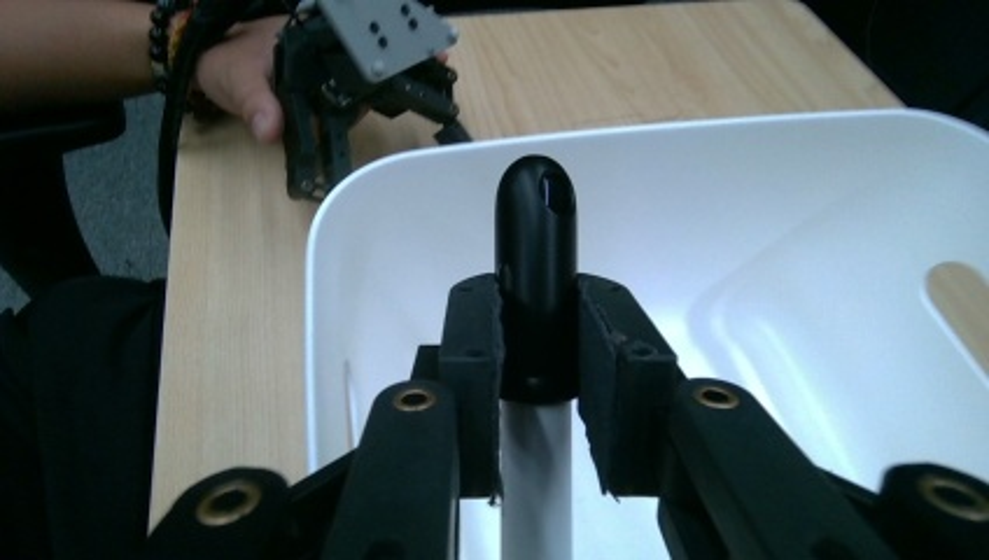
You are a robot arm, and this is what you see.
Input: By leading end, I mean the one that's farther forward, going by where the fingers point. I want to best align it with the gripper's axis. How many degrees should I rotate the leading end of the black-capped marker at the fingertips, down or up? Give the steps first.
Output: Ends: upper (532, 155); lower (542, 402)
Axis, lower to upper (right, down, forward): x=-0.03, y=-0.99, z=0.10
Fingers: x=-0.01, y=-0.31, z=0.95
Result: turn it 67 degrees down
